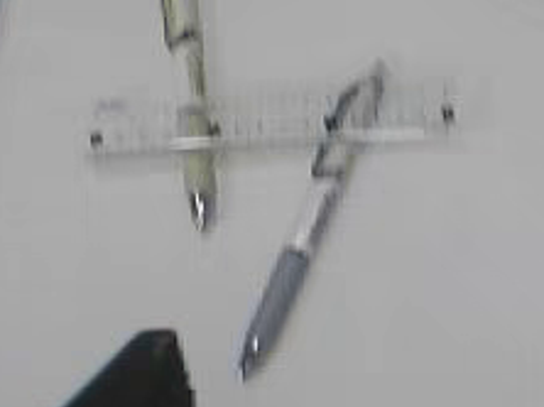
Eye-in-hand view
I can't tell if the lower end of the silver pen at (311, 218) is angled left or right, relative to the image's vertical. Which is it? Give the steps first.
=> Ends: lower (246, 381); upper (374, 61)
Result: Left.
